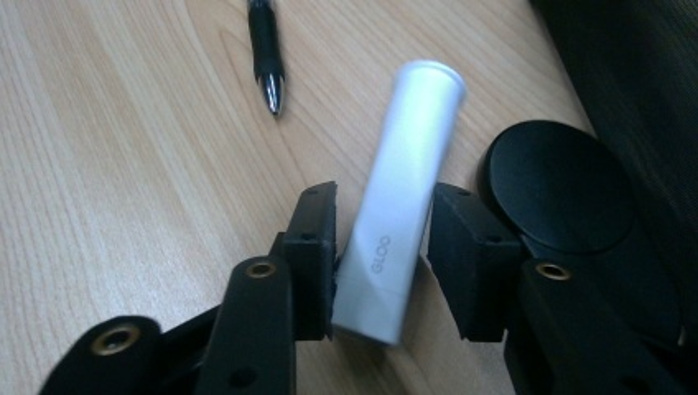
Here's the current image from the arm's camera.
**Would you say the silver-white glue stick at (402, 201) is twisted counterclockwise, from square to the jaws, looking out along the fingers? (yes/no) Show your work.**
Ends: upper (440, 62); lower (363, 337)
Axis, lower to upper (right, down, forward): x=0.30, y=-0.91, z=0.30
Fingers: x=-0.01, y=-0.31, z=0.95
Result: no

